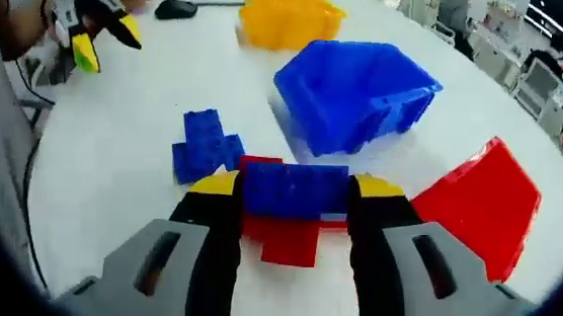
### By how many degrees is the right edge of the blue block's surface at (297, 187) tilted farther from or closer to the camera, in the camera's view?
0 deg

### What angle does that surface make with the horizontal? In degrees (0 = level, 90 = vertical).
25 deg

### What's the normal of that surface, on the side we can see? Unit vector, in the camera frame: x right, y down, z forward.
x=-0.07, y=-0.19, z=-0.98

